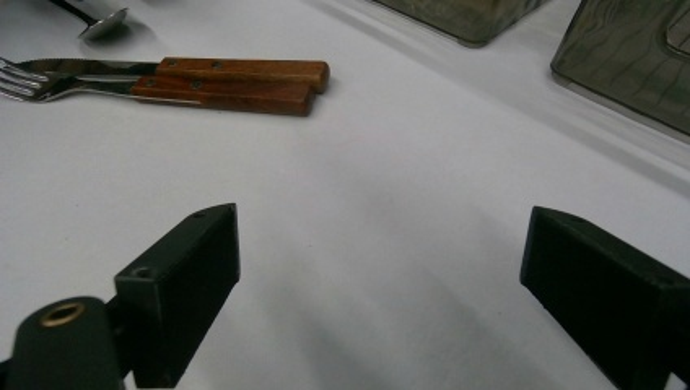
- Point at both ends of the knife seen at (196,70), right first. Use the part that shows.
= (329,72) and (19,66)
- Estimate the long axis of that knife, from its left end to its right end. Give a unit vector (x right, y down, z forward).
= [0.97, 0.09, -0.21]
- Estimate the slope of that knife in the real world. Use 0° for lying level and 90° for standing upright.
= 3 deg.
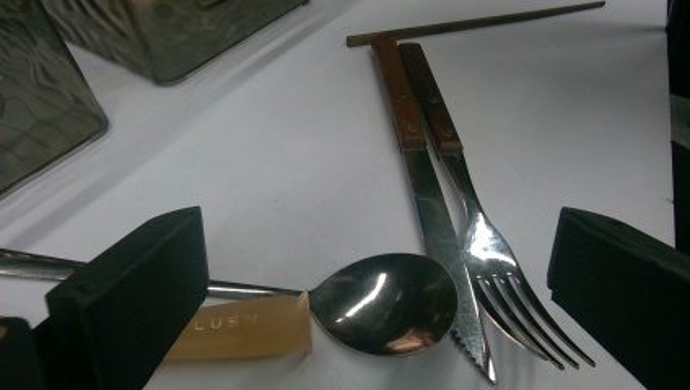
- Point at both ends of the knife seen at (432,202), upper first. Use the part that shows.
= (380,36) and (486,384)
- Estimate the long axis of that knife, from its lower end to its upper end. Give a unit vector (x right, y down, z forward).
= [-0.12, -0.82, 0.56]
